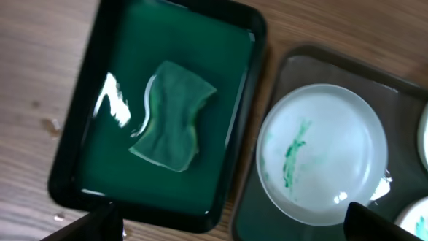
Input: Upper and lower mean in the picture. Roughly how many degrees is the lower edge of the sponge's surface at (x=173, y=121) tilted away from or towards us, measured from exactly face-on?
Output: Towards us by 1 deg
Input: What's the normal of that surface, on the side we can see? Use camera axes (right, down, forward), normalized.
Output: [0.07, -0.03, -1.00]
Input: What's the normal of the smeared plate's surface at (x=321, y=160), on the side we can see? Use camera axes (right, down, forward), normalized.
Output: [0.06, -0.03, -1.00]
